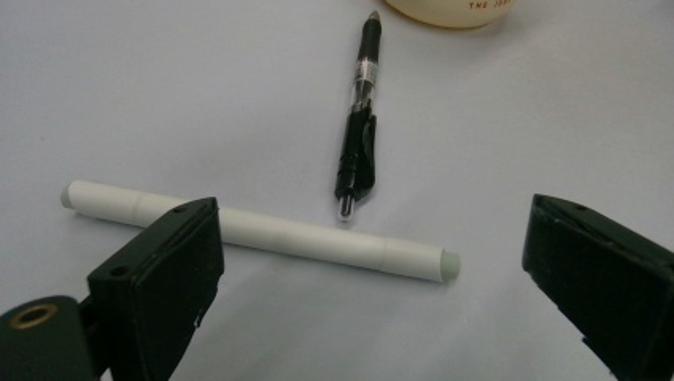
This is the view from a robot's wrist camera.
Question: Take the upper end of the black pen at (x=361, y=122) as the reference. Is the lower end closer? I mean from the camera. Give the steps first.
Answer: Ends: lower (x=349, y=221); upper (x=373, y=11)
Axis, upper to lower (right, down, forward): [-0.12, 0.84, -0.53]
Result: Yes.

